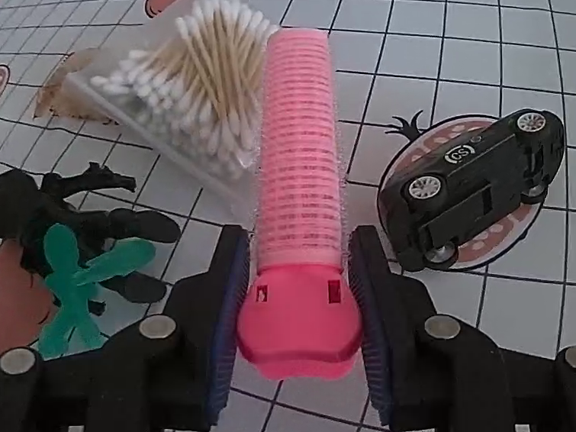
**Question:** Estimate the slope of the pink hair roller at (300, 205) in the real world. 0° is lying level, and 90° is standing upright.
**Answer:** 1 degree

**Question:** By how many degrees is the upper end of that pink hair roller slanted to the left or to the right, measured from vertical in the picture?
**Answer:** 1 degree left

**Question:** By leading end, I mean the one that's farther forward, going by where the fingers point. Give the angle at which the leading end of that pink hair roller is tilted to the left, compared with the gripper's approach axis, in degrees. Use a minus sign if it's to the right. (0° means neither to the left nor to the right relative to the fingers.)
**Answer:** 0

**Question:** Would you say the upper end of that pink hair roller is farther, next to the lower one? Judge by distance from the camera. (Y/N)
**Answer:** Y

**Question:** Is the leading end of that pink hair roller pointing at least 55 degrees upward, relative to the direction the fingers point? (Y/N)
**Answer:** N

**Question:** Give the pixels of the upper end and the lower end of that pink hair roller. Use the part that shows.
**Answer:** (296, 29) and (302, 379)

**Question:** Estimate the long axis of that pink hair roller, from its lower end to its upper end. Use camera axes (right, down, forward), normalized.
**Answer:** x=0.00, y=-0.89, z=0.46

